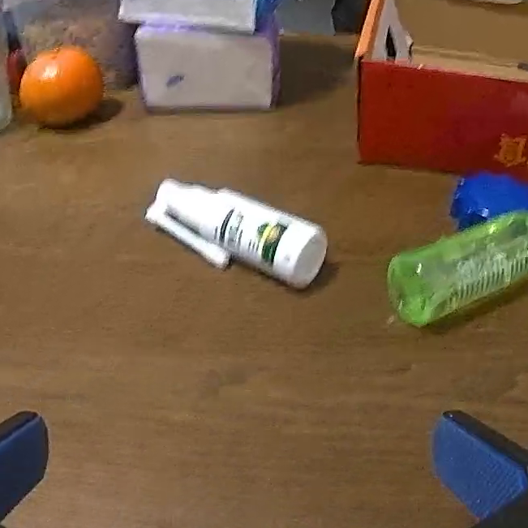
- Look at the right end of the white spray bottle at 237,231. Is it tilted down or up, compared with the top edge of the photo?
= Down.
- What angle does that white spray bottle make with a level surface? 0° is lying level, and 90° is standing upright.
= 5 degrees.
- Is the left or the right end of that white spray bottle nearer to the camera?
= Right.
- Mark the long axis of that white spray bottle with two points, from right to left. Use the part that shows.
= 324,264 and 150,198
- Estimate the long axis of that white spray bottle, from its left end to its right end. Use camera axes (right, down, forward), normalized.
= [0.78, 0.32, -0.54]
